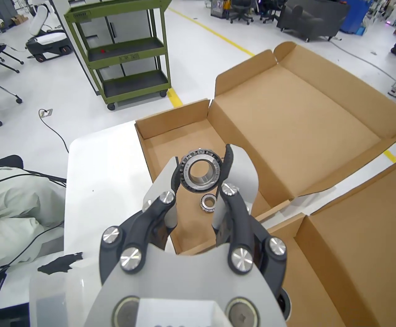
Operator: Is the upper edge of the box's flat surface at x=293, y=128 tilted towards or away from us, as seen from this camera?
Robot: away
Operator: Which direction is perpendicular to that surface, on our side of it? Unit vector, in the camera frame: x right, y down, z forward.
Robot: [-0.29, -0.38, -0.88]
